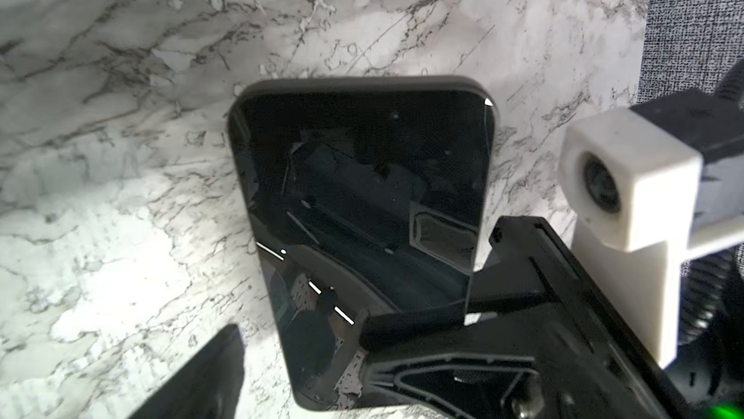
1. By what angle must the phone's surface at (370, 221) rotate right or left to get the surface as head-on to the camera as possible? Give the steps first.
Normal (right, down, forward): [0.01, 0.65, -0.76]
Result: 0 degrees
